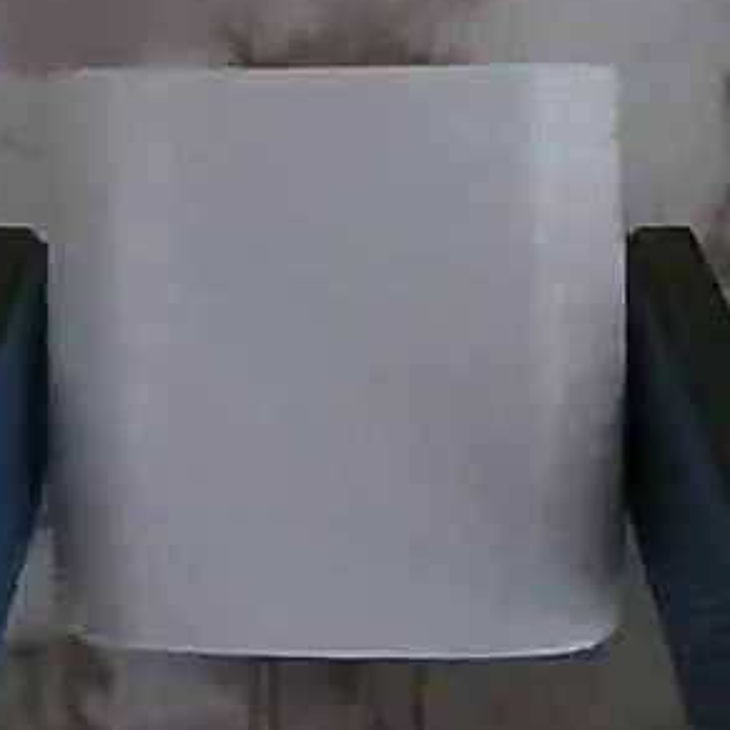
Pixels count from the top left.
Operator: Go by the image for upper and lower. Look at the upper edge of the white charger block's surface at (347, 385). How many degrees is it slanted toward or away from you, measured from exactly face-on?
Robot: Toward by 11°.
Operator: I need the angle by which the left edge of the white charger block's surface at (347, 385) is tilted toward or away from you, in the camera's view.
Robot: Away by 1°.
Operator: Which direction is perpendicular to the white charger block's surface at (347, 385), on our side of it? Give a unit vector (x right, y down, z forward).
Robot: [-0.01, 0.18, -0.98]
